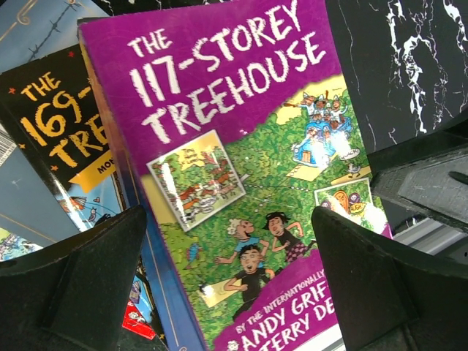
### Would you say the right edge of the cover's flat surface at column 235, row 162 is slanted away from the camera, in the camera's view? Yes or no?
yes

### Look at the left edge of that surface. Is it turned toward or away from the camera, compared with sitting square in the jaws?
toward the camera

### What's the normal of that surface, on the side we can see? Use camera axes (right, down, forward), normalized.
(0.34, 0.03, -0.94)

